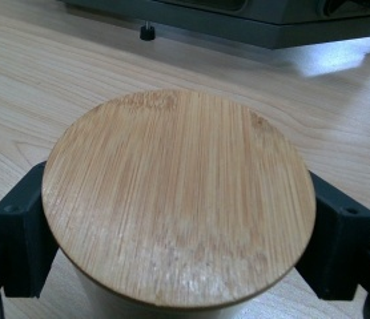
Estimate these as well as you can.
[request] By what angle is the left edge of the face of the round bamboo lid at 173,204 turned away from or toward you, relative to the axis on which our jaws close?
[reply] 1 degree away
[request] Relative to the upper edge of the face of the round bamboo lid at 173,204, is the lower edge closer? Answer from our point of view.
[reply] yes
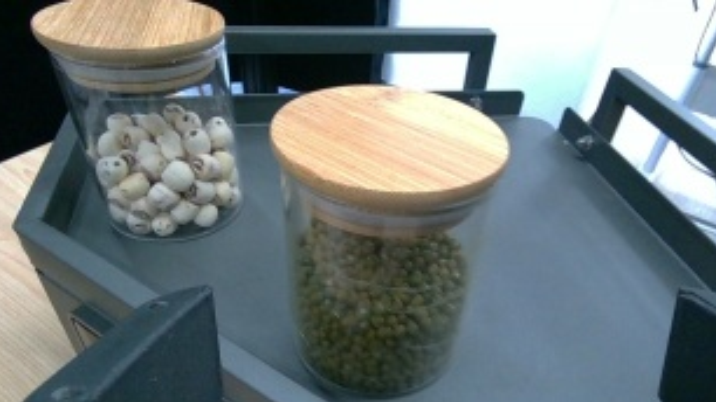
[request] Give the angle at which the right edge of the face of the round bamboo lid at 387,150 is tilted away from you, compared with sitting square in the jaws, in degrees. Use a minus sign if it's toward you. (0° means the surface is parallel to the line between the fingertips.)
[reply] 5
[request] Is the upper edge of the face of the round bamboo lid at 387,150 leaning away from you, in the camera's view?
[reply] yes
